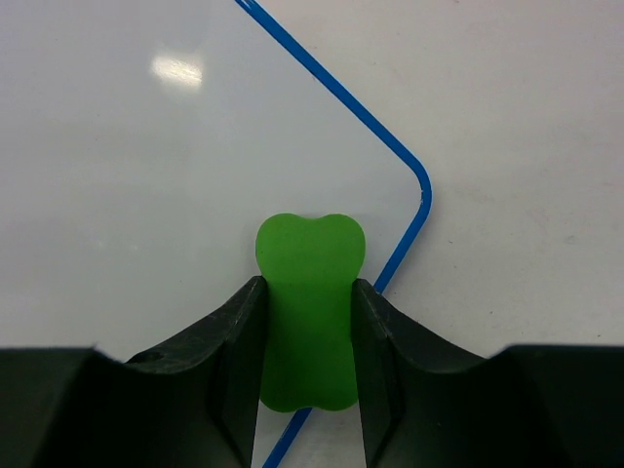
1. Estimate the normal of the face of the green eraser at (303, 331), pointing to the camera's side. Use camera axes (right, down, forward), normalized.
(0.01, 0.01, -1.00)
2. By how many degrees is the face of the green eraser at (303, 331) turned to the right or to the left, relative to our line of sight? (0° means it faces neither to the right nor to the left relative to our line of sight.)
0°
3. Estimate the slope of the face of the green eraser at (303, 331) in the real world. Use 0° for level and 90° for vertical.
25°
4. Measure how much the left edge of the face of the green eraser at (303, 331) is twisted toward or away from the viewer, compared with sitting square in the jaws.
0°
